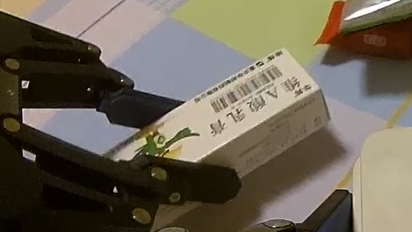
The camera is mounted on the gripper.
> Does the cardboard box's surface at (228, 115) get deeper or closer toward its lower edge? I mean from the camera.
closer
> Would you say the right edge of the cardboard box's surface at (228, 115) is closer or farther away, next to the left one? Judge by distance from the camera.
closer
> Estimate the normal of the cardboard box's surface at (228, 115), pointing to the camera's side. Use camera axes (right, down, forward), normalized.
[-0.36, -0.63, -0.69]
